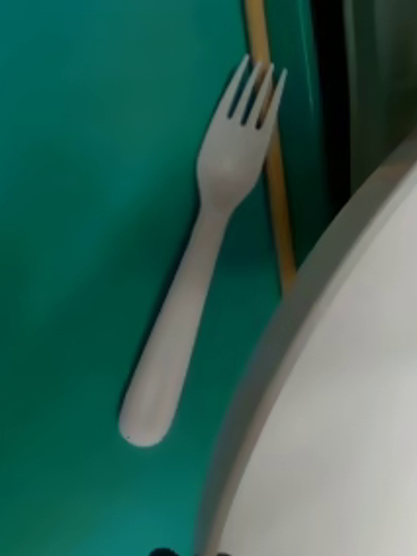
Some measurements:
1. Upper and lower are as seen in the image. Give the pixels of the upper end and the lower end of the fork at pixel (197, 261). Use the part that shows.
(262, 62) and (137, 445)
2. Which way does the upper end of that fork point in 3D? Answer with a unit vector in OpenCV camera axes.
(0.31, -0.95, -0.04)
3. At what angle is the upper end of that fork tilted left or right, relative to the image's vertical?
right by 18°
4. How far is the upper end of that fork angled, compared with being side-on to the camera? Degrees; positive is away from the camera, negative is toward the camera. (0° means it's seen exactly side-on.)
-2
